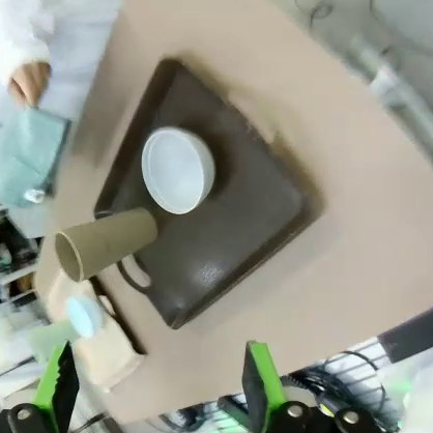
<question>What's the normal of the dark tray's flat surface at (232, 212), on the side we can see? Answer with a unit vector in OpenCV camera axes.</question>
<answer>x=-0.62, y=0.30, z=-0.72</answer>
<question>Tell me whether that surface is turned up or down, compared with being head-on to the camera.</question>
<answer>Down</answer>
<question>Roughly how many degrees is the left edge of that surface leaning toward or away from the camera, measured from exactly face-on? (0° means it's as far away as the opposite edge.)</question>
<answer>38° away from the camera</answer>
